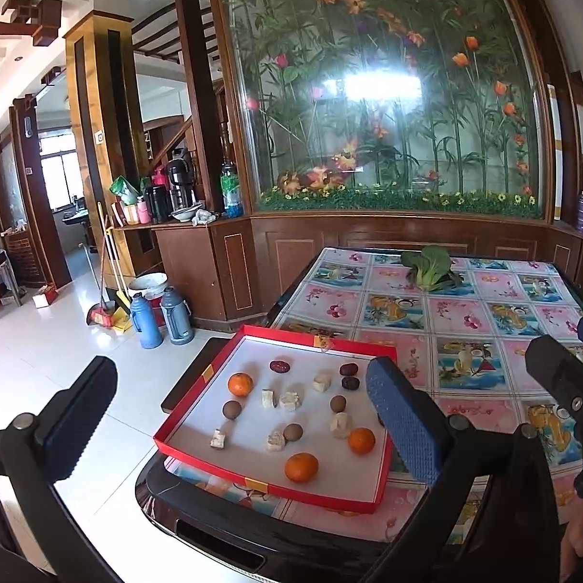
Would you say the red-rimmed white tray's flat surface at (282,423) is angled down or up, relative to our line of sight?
up
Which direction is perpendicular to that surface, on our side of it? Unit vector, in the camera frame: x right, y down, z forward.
[-0.02, -0.89, -0.46]
